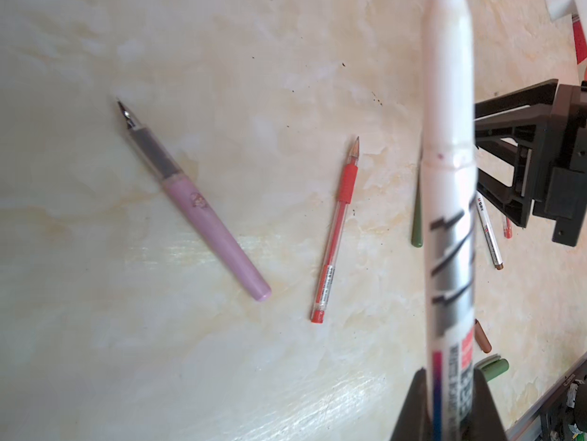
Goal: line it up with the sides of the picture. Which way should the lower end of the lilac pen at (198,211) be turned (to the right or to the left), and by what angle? turn it left by 37°
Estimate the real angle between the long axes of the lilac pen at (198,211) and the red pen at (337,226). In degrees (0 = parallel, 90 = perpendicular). 51°
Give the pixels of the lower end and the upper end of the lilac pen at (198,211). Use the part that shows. (265,299) and (116,102)
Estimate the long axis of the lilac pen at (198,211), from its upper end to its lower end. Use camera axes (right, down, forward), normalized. x=0.53, y=0.83, z=0.15
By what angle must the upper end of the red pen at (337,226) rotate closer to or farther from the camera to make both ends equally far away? turn it closer to the camera by 12°
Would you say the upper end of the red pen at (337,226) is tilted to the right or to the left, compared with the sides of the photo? right
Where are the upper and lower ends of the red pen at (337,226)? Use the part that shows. (358,137) and (315,322)
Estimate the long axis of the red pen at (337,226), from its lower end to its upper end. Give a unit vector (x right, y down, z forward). x=0.24, y=-0.95, z=0.18
